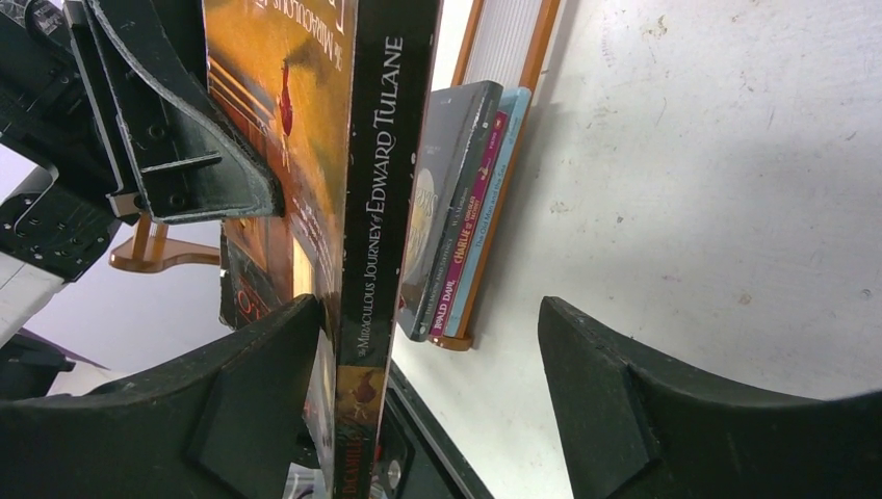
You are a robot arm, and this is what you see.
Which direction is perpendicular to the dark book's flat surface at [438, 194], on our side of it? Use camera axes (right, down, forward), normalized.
x=-0.88, y=-0.21, z=-0.43

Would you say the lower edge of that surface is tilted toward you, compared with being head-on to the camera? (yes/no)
yes

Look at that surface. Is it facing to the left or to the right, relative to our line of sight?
left

